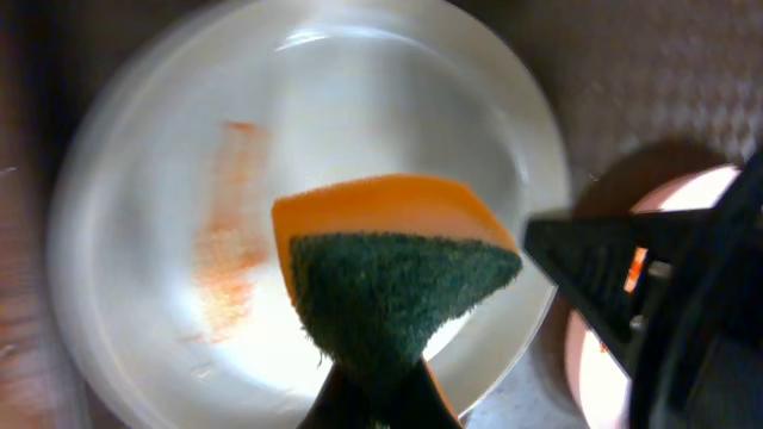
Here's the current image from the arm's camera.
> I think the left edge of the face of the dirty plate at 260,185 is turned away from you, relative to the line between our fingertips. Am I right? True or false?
False.
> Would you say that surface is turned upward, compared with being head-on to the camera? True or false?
False.
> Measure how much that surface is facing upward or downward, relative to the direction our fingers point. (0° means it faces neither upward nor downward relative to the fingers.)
12° upward.
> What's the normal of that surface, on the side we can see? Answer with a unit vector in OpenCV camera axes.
(0.35, 0.22, -0.91)
